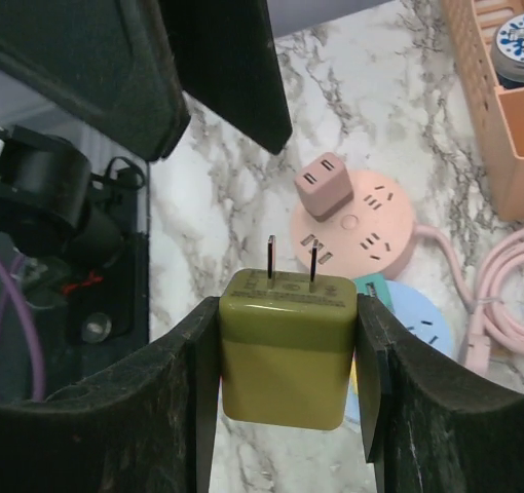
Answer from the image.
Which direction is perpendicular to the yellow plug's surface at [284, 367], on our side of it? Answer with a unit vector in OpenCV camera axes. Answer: x=-0.18, y=0.35, z=-0.92
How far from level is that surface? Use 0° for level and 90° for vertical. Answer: 48°
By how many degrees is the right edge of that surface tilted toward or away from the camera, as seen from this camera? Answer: Toward by 9°
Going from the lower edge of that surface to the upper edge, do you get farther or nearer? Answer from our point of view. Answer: Nearer
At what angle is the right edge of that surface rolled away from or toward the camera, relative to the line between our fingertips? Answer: Toward by 5°
